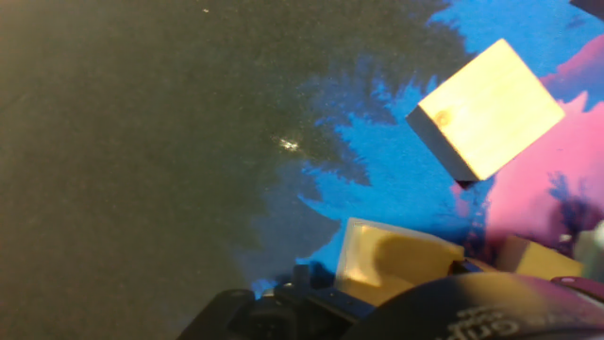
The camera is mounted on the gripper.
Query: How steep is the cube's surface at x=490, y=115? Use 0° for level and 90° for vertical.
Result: 1°
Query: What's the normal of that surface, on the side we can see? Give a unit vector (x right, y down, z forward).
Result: x=-0.08, y=-0.02, z=-1.00
